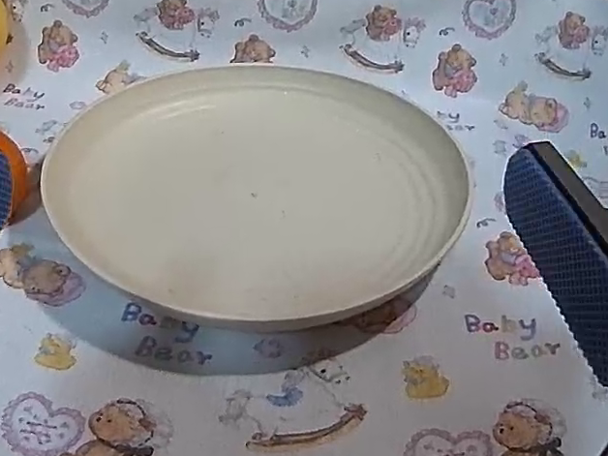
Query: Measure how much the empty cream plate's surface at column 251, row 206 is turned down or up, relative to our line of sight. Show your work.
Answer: Normal (right, down, forward): (0.05, -0.71, -0.70)
Result: Up by 47°.
